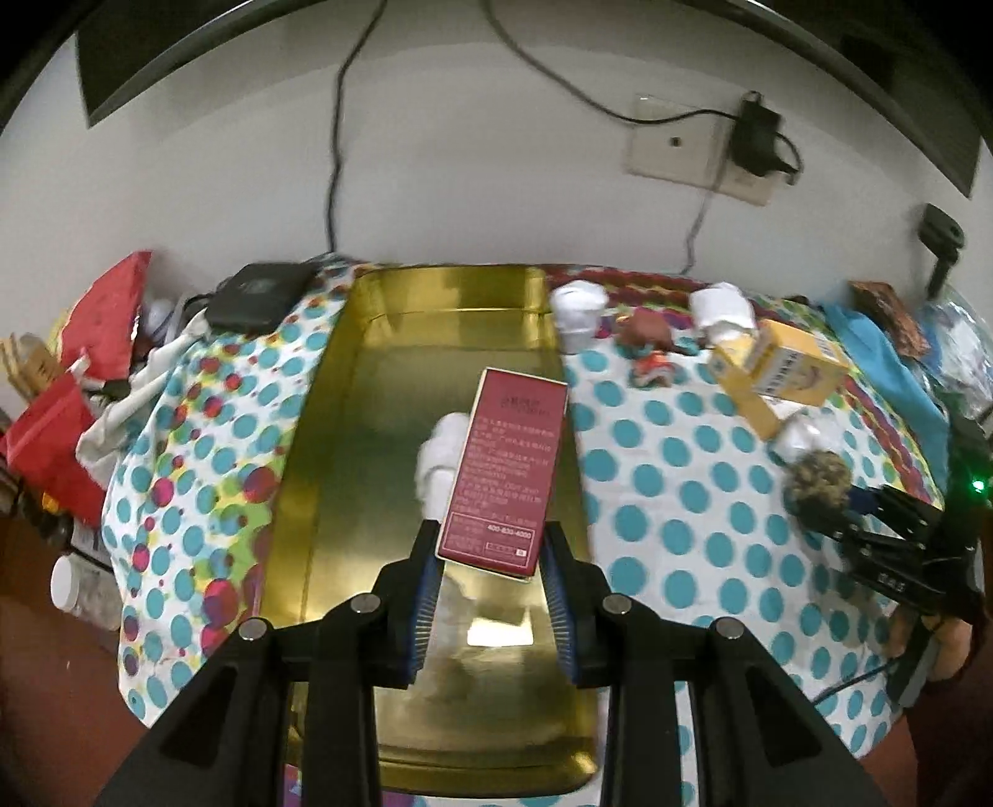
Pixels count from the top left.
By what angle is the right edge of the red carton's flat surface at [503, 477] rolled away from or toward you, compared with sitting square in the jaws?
2 degrees toward me

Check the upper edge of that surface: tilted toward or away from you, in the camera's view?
away from me

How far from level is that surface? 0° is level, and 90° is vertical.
12 degrees

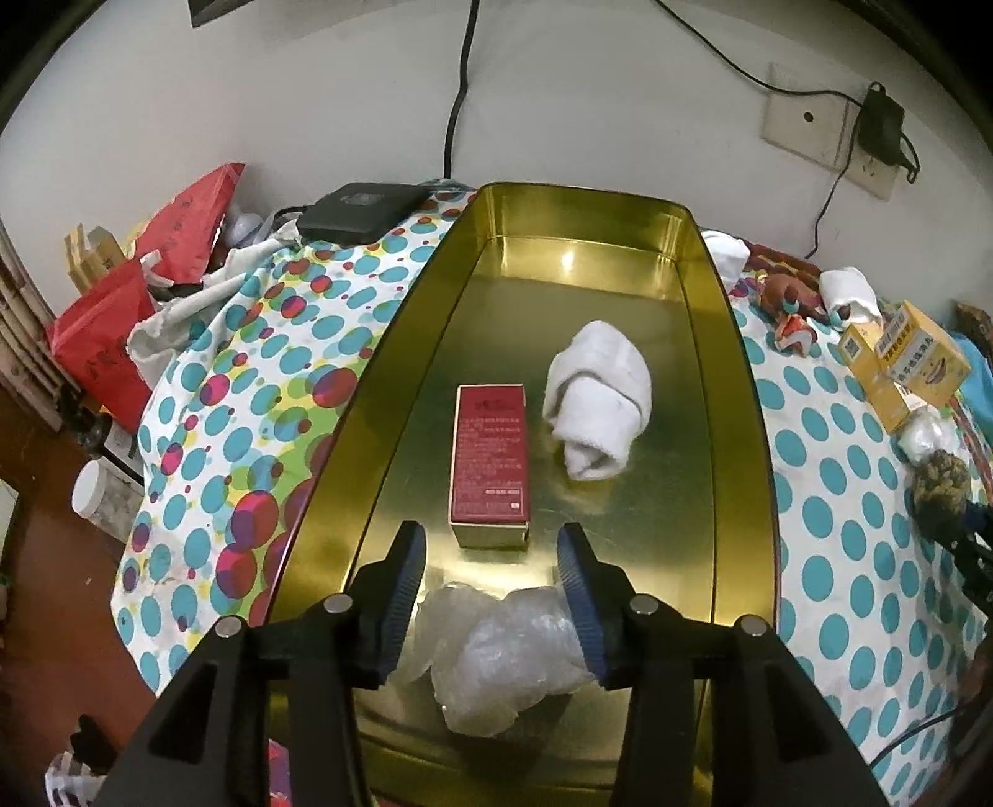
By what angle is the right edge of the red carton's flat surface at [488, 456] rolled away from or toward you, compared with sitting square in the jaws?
4 degrees toward me

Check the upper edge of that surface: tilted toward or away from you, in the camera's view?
away from me

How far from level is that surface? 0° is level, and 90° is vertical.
2 degrees

